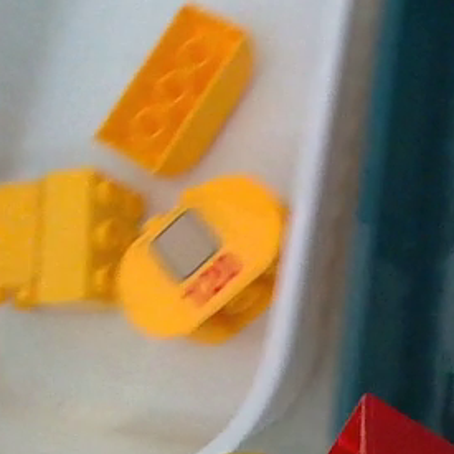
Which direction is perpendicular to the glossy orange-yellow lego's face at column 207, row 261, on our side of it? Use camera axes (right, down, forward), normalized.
[-0.42, -0.22, -0.88]
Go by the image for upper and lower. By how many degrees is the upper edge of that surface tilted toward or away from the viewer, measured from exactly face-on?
Away from the viewer by 11 degrees
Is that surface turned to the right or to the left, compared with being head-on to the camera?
To the left
